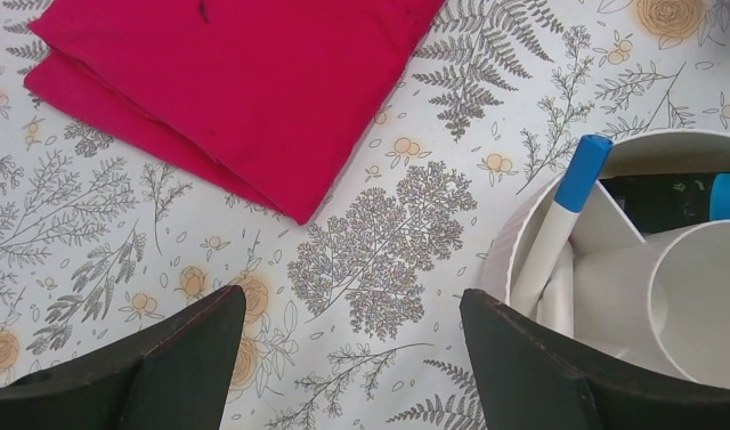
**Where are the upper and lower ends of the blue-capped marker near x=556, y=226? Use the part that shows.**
x=601, y=136 and x=515, y=310

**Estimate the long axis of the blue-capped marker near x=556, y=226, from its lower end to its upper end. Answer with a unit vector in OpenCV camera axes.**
x=0.20, y=-0.86, z=-0.46

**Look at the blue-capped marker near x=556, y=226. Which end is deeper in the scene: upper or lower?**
the lower end

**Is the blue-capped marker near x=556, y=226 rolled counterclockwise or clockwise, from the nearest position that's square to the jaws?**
clockwise

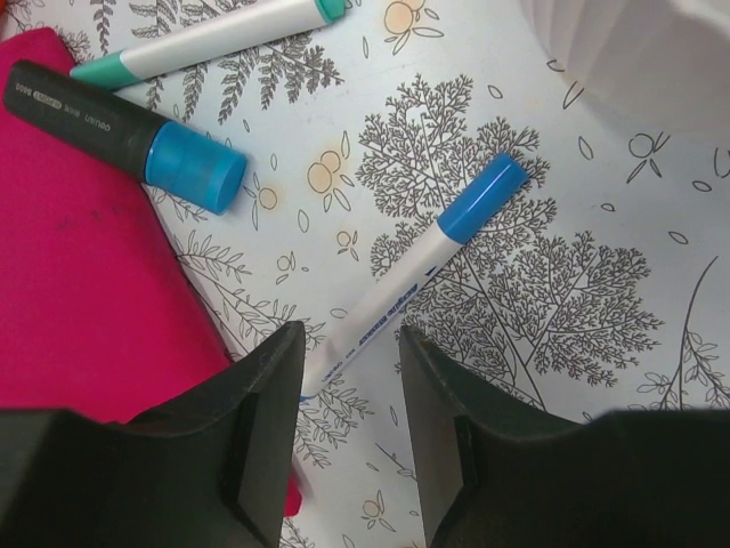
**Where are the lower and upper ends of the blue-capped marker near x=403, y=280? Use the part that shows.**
x=296, y=393 and x=516, y=162

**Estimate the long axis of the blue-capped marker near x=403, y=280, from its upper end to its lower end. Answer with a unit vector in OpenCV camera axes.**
x=-0.58, y=0.66, z=0.48

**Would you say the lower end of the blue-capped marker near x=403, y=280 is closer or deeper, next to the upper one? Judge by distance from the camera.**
deeper

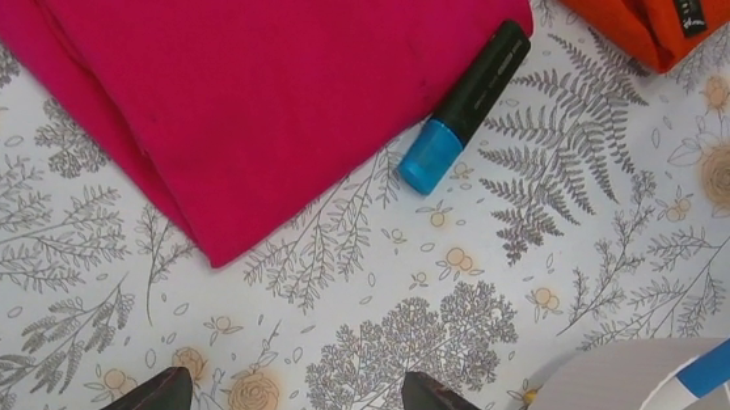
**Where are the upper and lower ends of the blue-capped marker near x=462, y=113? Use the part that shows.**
x=523, y=28 and x=409, y=187

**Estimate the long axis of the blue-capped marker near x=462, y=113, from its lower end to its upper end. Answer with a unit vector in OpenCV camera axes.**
x=0.56, y=-0.78, z=0.28

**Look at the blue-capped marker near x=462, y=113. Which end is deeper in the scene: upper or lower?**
the upper end

